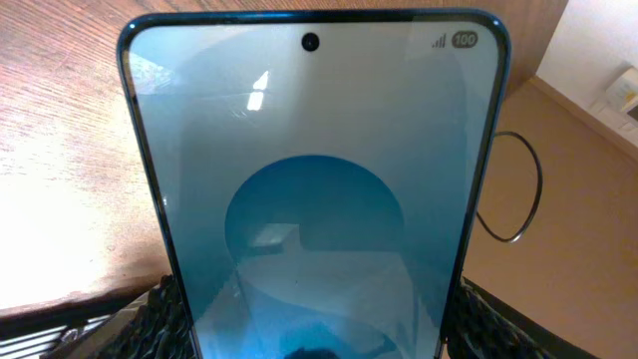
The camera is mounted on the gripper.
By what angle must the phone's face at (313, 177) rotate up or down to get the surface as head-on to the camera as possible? Turn it up by 24 degrees
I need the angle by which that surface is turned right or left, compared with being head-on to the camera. Left by 3 degrees
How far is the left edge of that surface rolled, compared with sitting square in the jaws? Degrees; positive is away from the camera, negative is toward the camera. 1
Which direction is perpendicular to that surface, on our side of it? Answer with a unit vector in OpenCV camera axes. x=-0.03, y=0.42, z=-0.91
